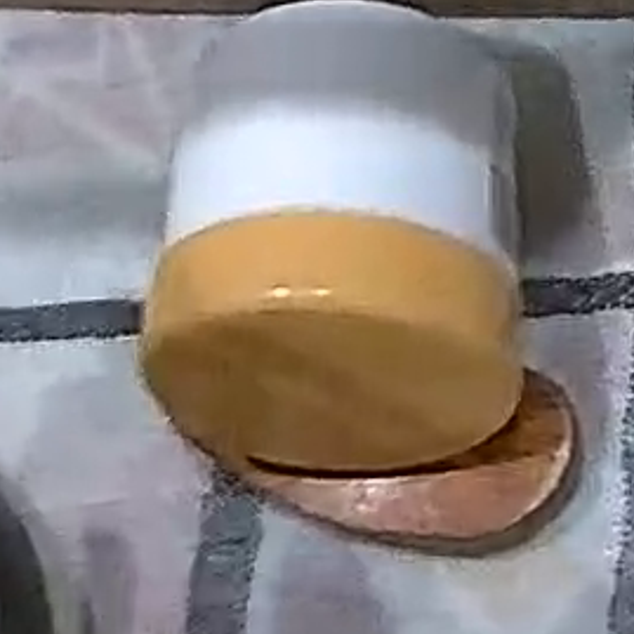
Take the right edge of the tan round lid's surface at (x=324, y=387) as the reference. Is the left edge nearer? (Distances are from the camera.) nope
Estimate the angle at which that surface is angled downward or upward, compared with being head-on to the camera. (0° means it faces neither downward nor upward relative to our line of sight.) 62° down
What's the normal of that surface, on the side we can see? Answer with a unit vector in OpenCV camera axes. (-0.09, 0.86, -0.50)
